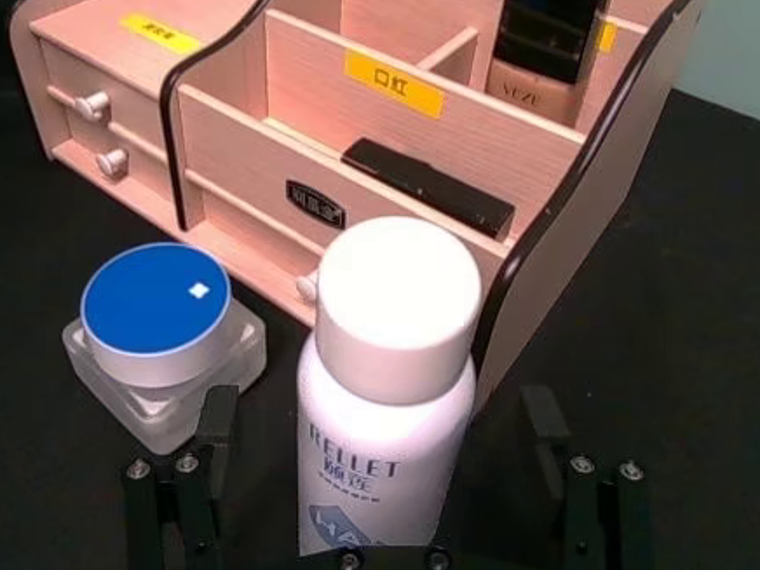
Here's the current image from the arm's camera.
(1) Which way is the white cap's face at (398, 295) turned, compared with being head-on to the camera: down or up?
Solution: Up
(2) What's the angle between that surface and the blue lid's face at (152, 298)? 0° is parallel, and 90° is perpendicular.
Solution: 5 degrees
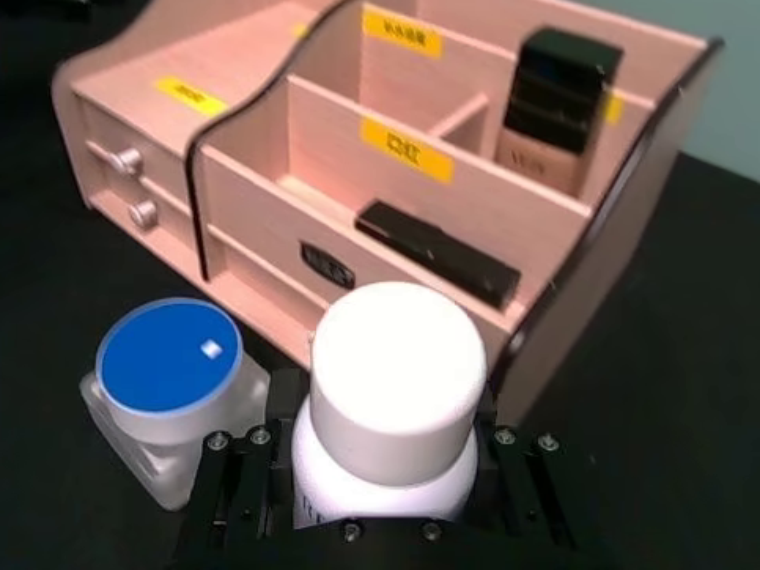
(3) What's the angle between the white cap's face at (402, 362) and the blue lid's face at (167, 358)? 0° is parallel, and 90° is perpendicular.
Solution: 1 degree
